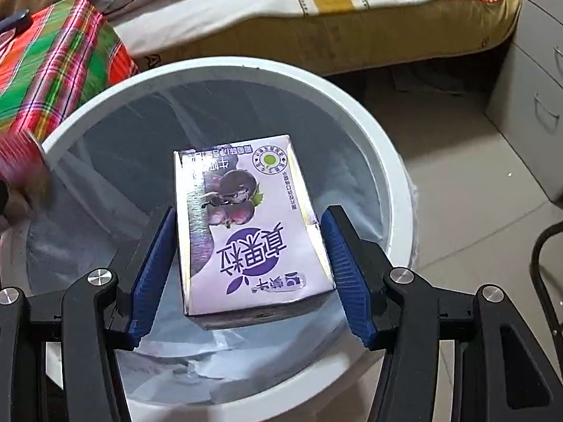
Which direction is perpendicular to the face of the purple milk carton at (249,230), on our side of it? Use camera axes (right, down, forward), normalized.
[0.07, -0.47, -0.88]
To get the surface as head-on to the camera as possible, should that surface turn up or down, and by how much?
Turn it down by 25 degrees.
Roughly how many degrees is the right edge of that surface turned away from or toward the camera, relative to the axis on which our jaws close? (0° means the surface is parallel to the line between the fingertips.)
Toward by 2 degrees.
